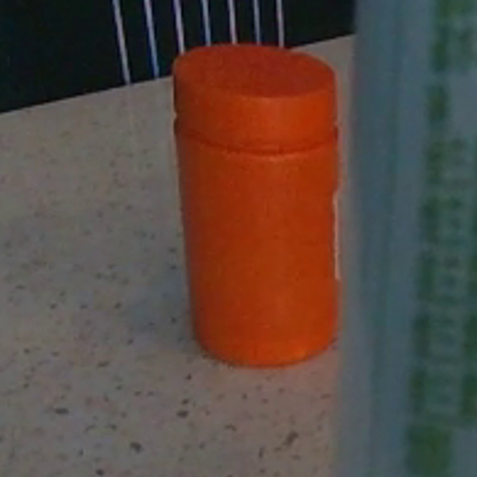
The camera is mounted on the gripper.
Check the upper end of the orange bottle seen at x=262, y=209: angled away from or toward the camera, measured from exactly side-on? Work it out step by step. Ends: upper x=252, y=46; lower x=272, y=365
Axis, lower to upper (right, down, forward): (-0.05, -0.88, -0.48)
Result: Toward
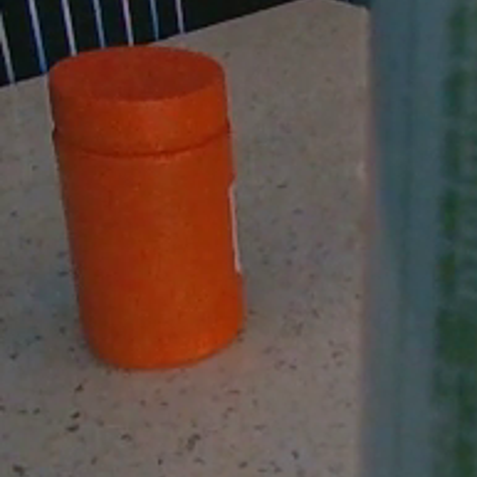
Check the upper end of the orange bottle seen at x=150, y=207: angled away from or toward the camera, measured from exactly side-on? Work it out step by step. Ends: upper x=134, y=45; lower x=166, y=368
Axis, lower to upper (right, down, forward): (-0.06, -0.87, -0.49)
Result: Toward
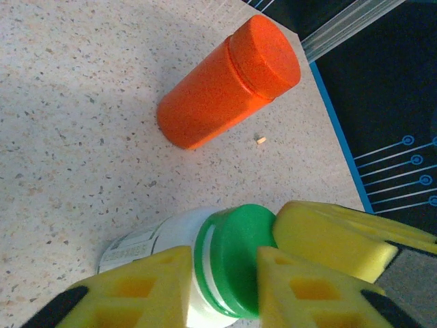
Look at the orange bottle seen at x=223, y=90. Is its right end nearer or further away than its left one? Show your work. Ends: right x=287, y=39; left x=165, y=136
Axis, left to right (right, down, forward): (0.66, -0.35, -0.66)
Result: Nearer
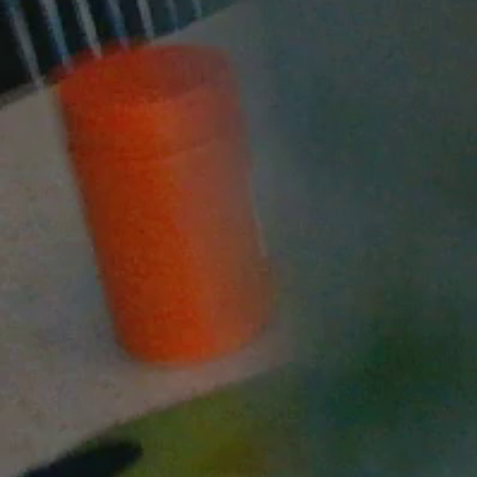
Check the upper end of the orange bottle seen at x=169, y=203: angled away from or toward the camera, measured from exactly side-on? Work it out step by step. Ends: upper x=137, y=45; lower x=203, y=364
Axis, lower to upper (right, down, forward): (-0.18, -0.84, -0.51)
Result: Toward
